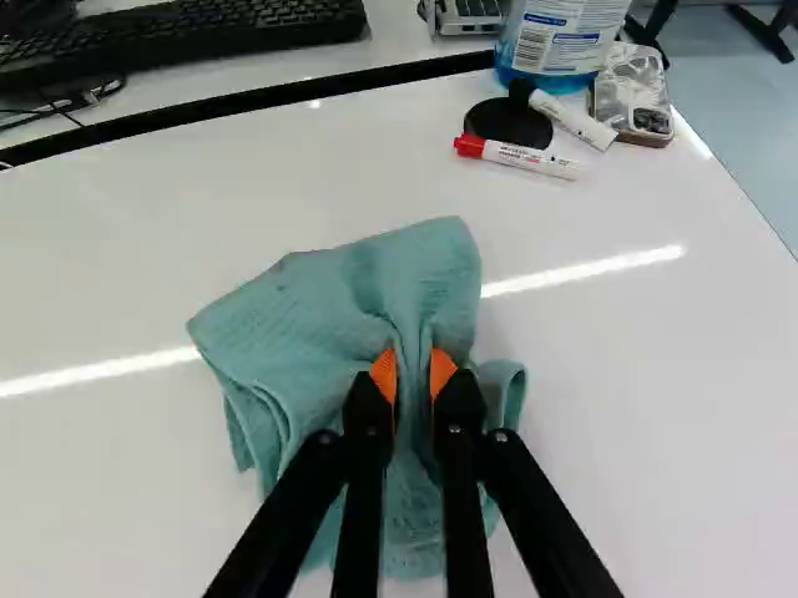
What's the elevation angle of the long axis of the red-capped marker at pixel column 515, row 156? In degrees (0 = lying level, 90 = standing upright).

0 degrees.

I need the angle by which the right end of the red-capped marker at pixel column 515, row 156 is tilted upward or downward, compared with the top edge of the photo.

Downward by 13 degrees.

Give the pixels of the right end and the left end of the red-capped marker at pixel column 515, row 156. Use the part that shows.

column 581, row 171 and column 454, row 142

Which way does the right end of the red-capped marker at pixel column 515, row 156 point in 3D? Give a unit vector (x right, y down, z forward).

x=0.94, y=0.29, z=-0.17

